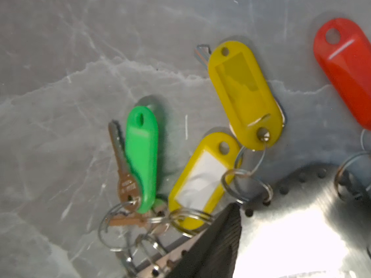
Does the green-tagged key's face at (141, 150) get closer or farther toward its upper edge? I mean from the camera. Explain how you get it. Normal (right, down, forward): x=-0.70, y=0.17, z=-0.69
Result: closer
